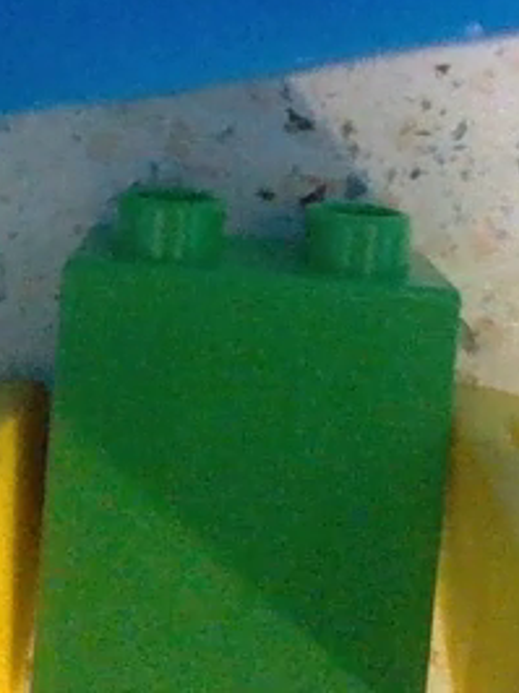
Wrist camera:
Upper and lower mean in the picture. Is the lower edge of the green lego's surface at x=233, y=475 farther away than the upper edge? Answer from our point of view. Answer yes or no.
Yes.
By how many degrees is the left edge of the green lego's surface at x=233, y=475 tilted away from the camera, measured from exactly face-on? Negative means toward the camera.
0
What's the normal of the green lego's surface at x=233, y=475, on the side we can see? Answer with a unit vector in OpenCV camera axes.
x=0.02, y=0.27, z=-0.96
